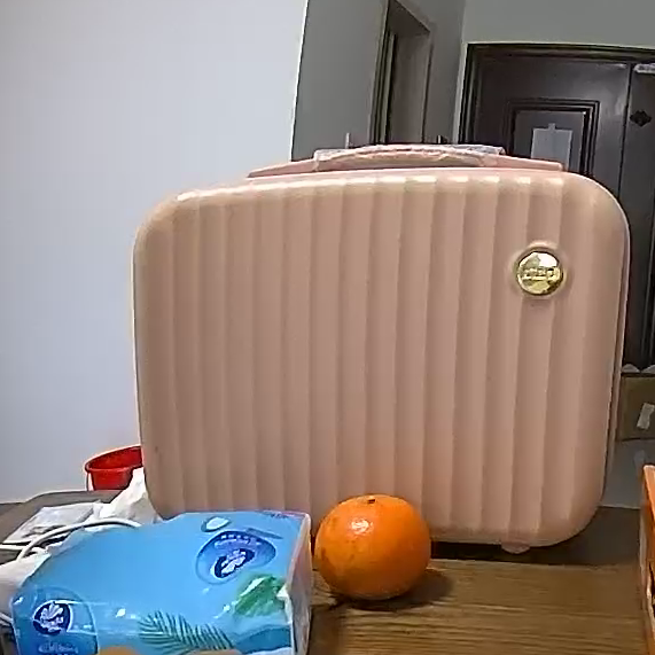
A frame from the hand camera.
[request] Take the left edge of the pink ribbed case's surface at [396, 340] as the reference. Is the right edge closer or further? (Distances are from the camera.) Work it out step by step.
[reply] Normal (right, down, forward): [-0.30, 0.09, -0.95]
Result: closer
